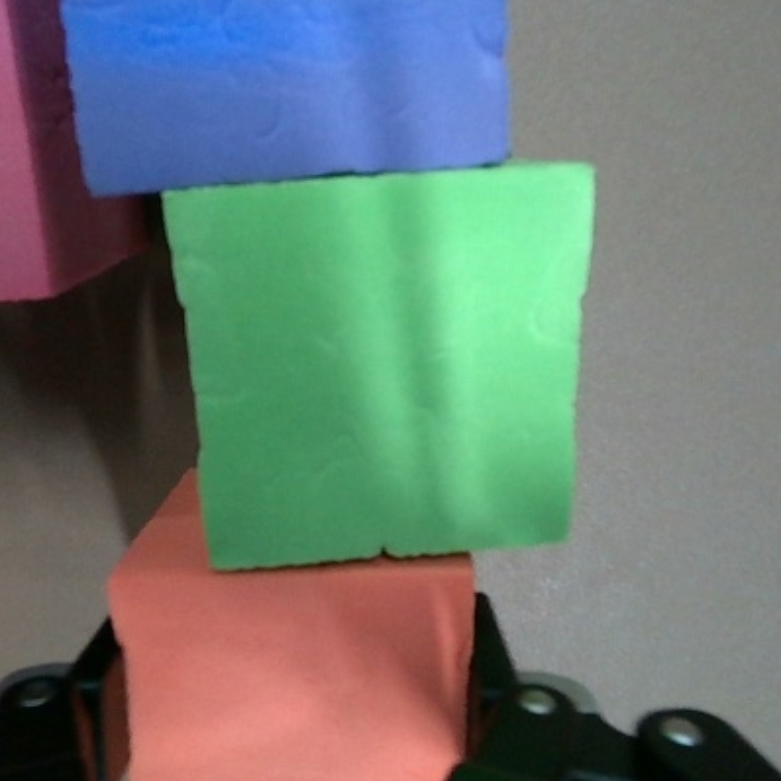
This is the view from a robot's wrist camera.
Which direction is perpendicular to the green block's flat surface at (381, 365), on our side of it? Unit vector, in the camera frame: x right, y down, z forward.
[0.04, 0.36, -0.93]

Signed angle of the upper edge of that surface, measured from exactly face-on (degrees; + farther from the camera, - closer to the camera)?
-19

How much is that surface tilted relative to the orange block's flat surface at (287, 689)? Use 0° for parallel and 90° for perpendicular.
5°

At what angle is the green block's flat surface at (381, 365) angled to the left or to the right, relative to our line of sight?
2° right

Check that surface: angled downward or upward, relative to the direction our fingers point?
Down

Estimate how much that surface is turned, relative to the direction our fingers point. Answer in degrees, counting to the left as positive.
0

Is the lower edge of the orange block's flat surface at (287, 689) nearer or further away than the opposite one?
Further away

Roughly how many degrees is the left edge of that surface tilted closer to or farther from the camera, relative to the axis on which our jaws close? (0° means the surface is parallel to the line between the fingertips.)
1° farther

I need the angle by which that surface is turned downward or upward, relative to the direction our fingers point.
9° down

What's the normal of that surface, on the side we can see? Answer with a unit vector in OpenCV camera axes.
[0.02, 0.28, -0.96]

